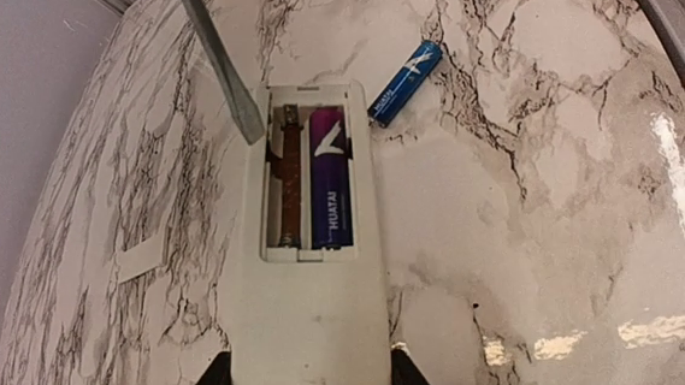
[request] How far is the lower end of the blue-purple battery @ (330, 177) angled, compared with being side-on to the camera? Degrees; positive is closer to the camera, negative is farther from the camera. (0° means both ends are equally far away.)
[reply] 30
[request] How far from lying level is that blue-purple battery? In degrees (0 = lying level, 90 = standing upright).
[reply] 2°
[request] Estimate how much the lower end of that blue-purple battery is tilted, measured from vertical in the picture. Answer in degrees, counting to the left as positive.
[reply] -2
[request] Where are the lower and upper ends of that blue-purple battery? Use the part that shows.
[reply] (332, 247) and (326, 108)
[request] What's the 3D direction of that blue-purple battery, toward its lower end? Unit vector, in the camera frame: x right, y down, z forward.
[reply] (0.05, 0.89, -0.46)
